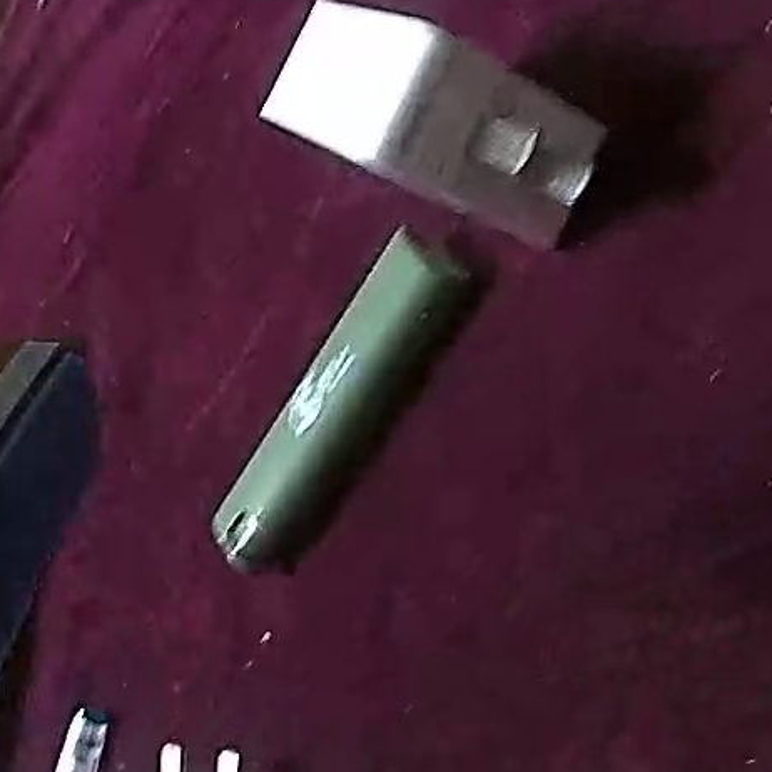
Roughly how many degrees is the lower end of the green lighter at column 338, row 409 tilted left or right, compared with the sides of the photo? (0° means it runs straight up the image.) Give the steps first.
Ends: lower column 234, row 565; upper column 441, row 251
Result: 33 degrees left.
